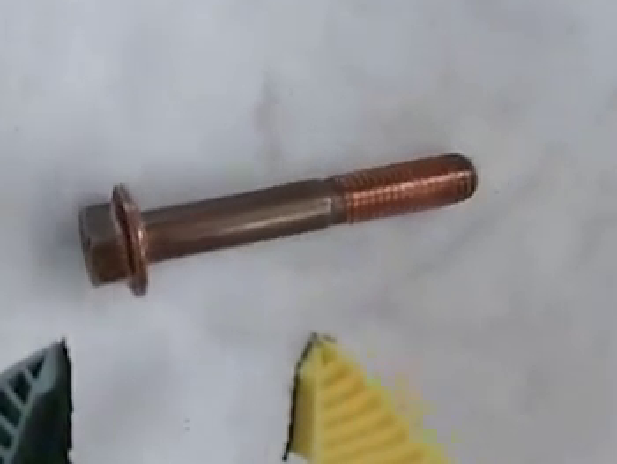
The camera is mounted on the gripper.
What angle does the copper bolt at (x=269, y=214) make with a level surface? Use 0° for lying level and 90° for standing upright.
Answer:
3°
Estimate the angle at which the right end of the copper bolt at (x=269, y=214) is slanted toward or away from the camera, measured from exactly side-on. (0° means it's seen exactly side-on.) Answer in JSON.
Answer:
{"direction": "away", "degrees": 17}
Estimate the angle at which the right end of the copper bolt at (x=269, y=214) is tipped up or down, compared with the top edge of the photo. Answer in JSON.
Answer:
{"direction": "up", "degrees": 11}
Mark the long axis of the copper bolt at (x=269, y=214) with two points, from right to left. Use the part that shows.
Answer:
(x=477, y=175) and (x=81, y=250)
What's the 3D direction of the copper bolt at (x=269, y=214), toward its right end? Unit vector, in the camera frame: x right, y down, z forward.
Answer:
(0.93, -0.19, 0.32)
